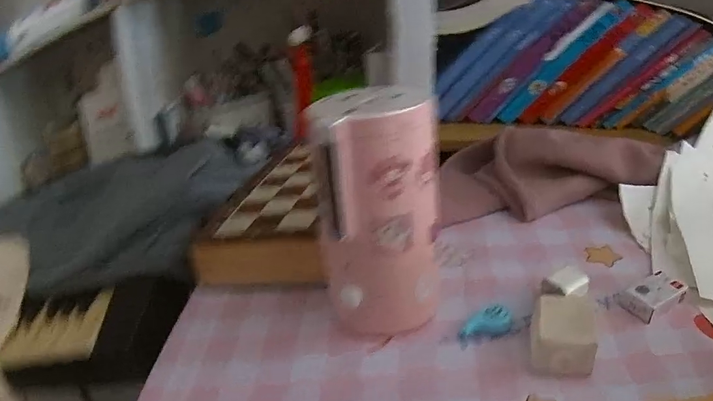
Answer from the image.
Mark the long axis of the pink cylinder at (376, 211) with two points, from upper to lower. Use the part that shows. (374, 86) and (385, 336)
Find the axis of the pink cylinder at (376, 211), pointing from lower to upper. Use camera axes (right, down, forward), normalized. (-0.08, -0.91, -0.40)
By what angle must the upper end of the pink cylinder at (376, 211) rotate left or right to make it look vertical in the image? Turn it 2° right
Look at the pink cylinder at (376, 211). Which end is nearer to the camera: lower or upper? Upper
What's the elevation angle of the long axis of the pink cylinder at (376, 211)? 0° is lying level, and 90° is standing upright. 87°
